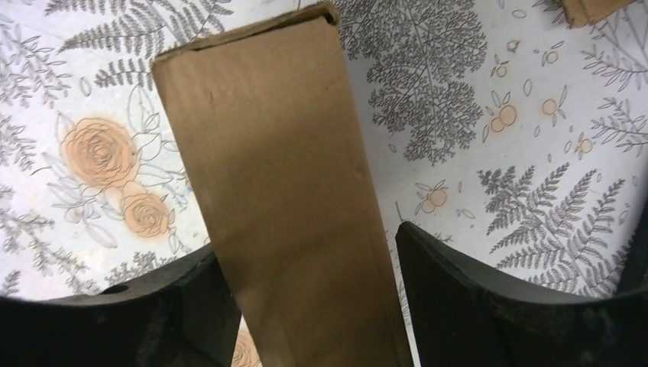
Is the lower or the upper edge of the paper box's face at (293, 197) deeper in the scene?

The lower edge

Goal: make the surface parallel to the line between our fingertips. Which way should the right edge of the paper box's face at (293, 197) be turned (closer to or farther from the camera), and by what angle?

Turn it closer to the camera by 4 degrees

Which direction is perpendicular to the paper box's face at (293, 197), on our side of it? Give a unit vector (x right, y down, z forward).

(0.06, 0.18, -0.98)

